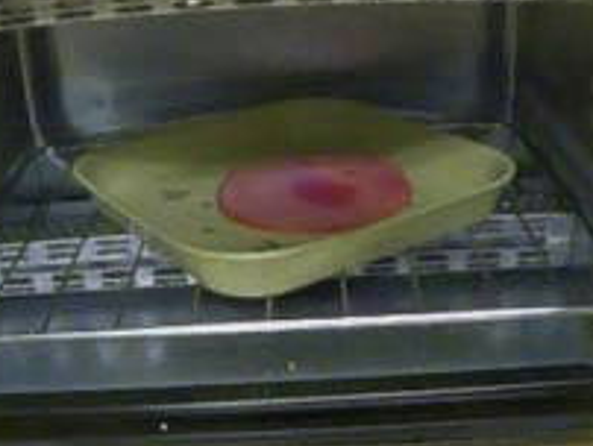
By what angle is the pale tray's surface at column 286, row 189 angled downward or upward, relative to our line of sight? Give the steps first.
Normal (right, down, forward): (-0.07, -0.87, -0.49)
Result: 63 degrees upward.
